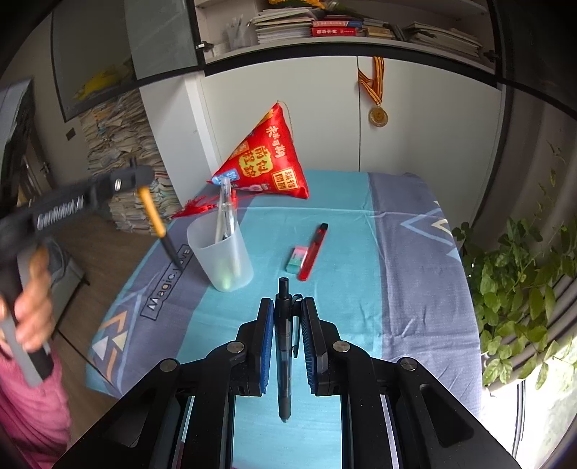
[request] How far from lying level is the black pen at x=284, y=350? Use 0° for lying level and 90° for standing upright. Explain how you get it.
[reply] Ends: upper x=283, y=277; lower x=284, y=422
Axis, lower to upper (right, down, forward): x=-0.01, y=-0.99, z=0.11
Up: x=-0.11, y=-0.74, z=-0.67
Result: 41 deg
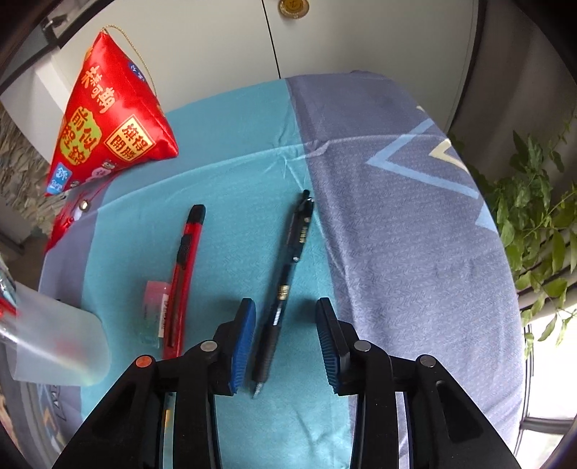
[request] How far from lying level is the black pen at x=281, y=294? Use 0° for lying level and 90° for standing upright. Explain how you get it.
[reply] Ends: lower x=253, y=397; upper x=309, y=190
Axis, upper to lower (right, down, forward): x=-0.25, y=0.87, z=-0.42
Up: x=-0.14, y=-0.45, z=-0.88
Result: 1 deg
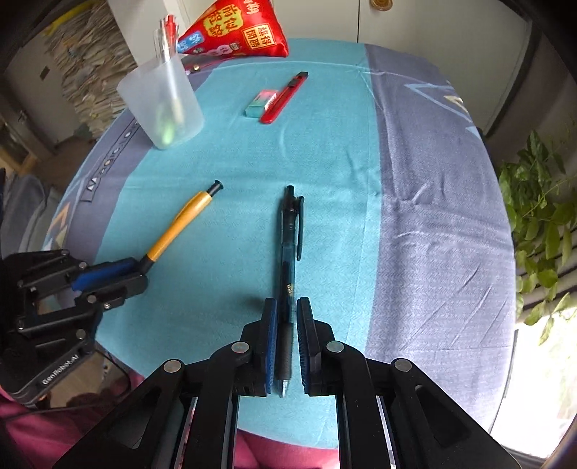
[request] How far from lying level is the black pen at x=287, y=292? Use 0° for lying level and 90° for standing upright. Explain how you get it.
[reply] Ends: upper x=294, y=185; lower x=280, y=397
Axis, lower to upper (right, down, forward): x=0.06, y=-0.90, z=0.44
Up: x=-0.09, y=-0.41, z=-0.91
Result: 2 deg
